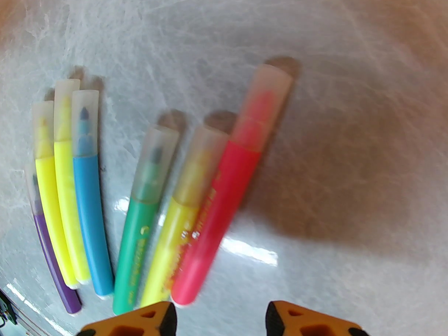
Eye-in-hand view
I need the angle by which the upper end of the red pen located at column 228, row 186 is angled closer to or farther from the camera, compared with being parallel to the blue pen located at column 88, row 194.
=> farther by 1°
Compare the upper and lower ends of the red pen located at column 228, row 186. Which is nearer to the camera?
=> upper
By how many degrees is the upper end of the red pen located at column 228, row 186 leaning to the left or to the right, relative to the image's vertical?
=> right by 23°
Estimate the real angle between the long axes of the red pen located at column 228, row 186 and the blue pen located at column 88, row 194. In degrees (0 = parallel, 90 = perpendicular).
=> 19°
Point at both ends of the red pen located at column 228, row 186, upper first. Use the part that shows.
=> column 276, row 67 and column 178, row 304
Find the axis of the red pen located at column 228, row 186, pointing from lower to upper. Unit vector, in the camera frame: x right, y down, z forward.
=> [0.37, -0.91, -0.18]
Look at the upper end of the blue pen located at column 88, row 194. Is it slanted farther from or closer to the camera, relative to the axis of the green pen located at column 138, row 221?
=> farther
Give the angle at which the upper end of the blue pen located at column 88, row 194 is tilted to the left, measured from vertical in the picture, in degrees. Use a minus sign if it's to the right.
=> 6
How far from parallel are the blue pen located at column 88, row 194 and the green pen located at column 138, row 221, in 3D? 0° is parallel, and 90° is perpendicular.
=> 17°
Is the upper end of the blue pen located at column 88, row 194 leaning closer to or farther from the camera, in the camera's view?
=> closer
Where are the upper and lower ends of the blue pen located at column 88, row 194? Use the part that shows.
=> column 86, row 90 and column 106, row 297
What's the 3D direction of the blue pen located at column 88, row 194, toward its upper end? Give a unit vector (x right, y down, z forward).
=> [0.05, -0.98, -0.19]
